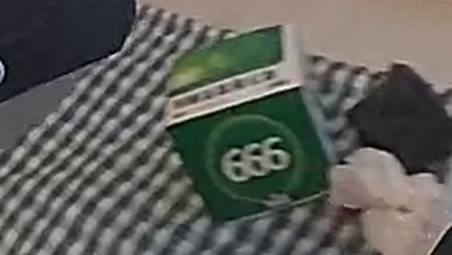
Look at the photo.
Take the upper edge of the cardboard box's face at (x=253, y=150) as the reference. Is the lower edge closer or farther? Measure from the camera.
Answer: farther
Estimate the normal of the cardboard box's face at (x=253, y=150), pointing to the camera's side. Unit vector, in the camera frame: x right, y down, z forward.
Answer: [-0.03, 0.53, -0.85]
